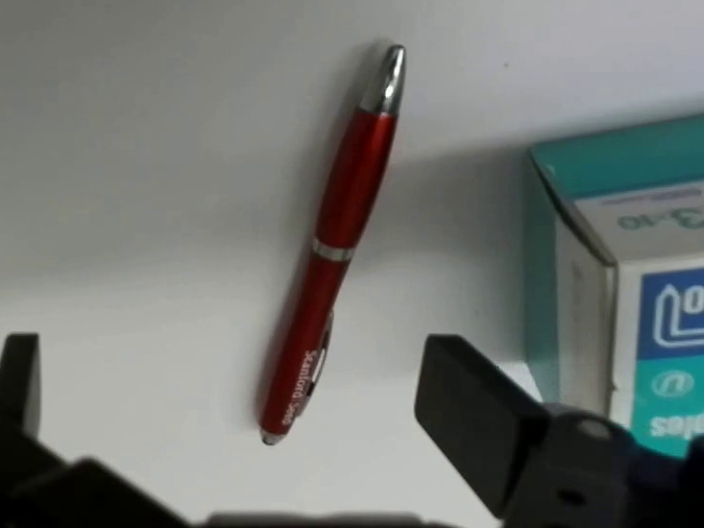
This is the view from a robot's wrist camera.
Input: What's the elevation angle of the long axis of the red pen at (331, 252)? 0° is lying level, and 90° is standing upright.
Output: 1°.
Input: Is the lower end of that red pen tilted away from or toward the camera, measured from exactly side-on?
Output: Away from the camera.
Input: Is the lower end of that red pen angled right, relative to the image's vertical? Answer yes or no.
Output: No.
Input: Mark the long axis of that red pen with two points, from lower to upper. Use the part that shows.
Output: (269, 445) and (398, 44)
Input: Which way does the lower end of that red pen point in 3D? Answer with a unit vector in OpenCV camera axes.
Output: (-0.26, 0.83, 0.50)
